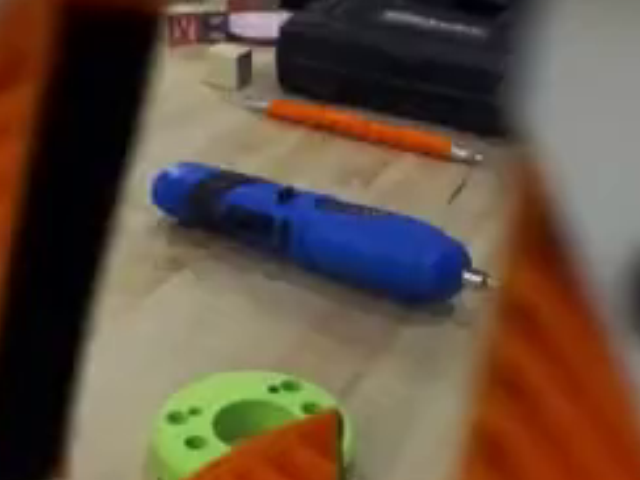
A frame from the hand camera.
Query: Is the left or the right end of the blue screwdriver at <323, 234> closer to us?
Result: Right
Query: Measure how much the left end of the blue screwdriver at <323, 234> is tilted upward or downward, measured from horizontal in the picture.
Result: Up by 19°
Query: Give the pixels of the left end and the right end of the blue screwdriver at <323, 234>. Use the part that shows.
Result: <155, 177> and <487, 290>
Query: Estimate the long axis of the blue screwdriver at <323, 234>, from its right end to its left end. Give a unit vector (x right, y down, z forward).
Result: (-0.85, -0.29, 0.44)
